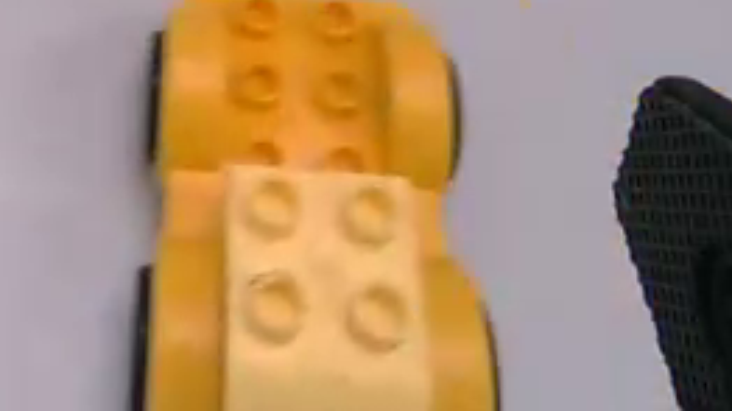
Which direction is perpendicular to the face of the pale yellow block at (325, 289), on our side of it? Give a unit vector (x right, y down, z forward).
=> (0.16, -0.41, -0.90)
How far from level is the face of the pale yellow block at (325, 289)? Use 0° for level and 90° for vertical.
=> 2°
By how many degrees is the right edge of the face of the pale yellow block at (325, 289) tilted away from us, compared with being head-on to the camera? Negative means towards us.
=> 8
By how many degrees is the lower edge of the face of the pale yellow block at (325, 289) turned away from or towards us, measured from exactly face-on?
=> towards by 20°
